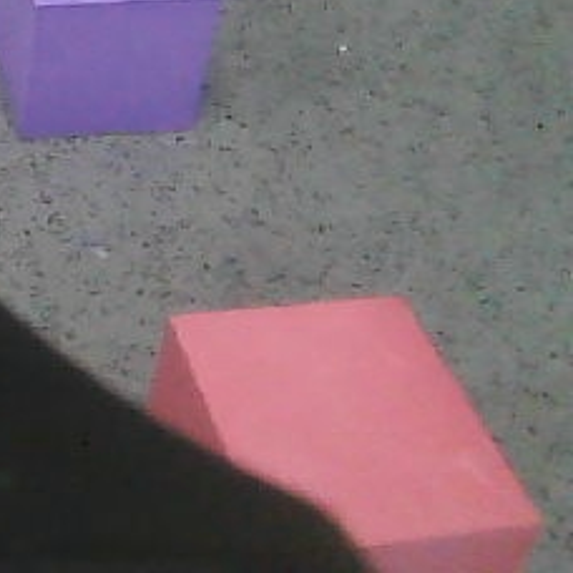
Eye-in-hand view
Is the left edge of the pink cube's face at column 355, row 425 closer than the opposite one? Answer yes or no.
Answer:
Yes
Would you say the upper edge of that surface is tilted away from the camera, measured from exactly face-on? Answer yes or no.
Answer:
Yes
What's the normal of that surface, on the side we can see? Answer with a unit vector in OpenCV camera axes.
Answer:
x=0.23, y=-0.65, z=-0.72
